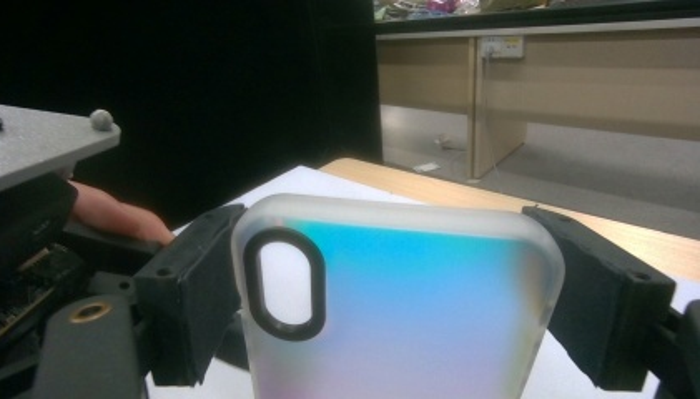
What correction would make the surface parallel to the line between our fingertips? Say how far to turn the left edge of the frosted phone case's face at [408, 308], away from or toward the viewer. Turn it toward the viewer by 5 degrees
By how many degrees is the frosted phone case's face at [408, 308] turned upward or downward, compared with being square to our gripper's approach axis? Downward by 3 degrees
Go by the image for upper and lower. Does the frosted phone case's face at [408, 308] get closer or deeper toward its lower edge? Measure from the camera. Deeper
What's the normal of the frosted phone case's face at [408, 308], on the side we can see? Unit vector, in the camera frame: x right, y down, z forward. x=-0.08, y=0.36, z=-0.93
